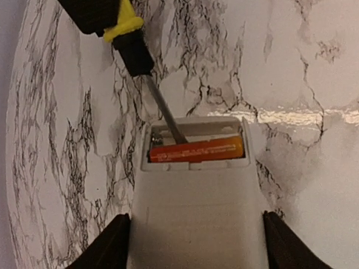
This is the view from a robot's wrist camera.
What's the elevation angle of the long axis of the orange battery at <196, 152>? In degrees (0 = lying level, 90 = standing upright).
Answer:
26°.
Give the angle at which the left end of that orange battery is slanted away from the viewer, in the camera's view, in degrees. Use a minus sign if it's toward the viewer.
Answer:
5
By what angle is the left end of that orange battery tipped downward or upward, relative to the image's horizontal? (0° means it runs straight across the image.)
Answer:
Down by 6°.
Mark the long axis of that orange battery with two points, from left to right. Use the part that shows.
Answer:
<149, 156> and <243, 146>
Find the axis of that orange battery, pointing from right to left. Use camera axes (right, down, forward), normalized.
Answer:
[-0.98, 0.11, 0.14]
